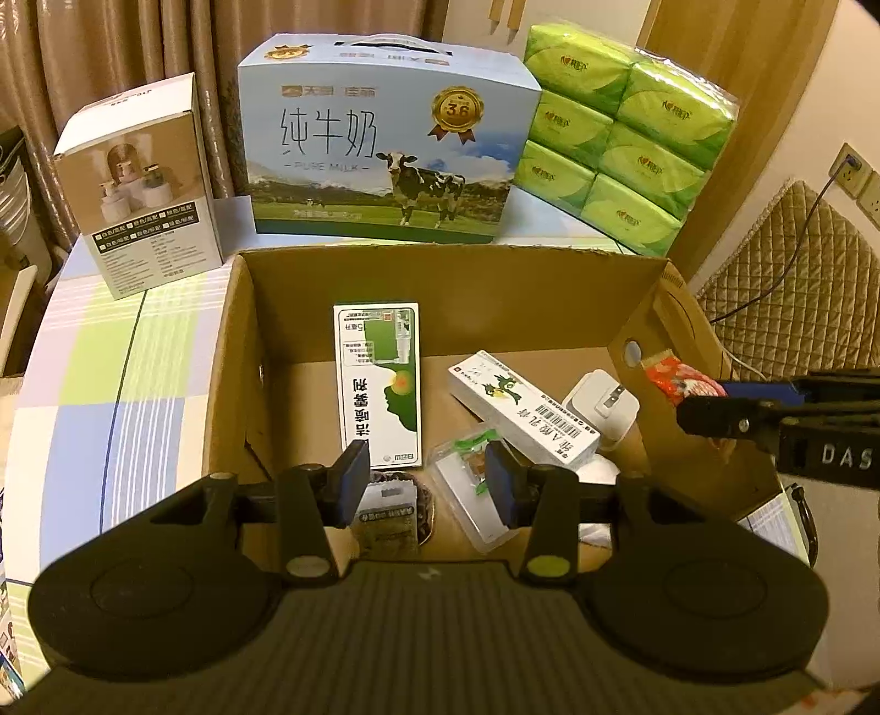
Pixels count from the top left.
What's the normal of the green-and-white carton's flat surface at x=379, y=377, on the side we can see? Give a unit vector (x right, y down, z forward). (0.25, 0.19, -0.95)
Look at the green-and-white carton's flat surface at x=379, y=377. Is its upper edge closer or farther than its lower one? closer
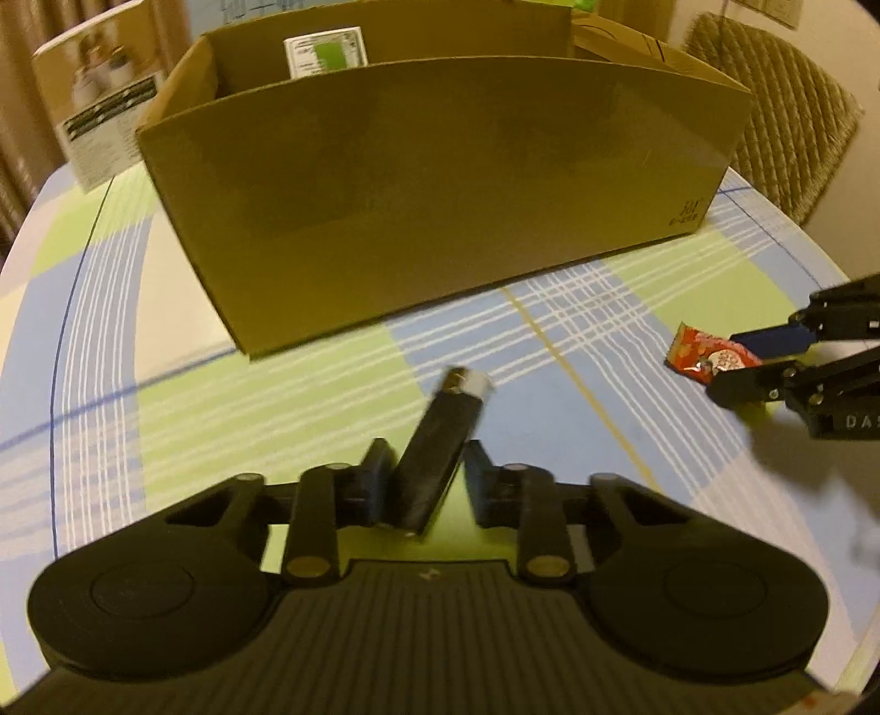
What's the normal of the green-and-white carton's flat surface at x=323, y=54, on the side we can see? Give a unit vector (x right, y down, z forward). (0.35, 0.35, -0.87)
